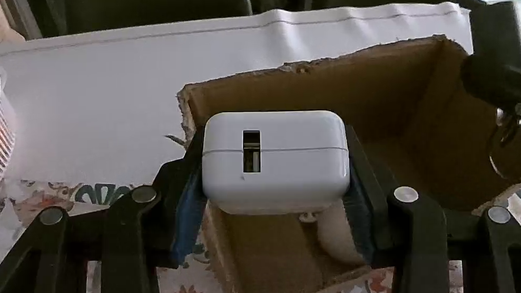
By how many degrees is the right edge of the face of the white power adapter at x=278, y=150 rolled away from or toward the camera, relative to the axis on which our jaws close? toward the camera by 1°
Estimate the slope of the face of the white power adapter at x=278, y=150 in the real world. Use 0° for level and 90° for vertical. 15°
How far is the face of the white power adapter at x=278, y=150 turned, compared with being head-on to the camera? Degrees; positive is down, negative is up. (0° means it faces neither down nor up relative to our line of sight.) -17
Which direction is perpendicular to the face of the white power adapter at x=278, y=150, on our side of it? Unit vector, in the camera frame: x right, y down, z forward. x=-0.04, y=-0.31, z=-0.95
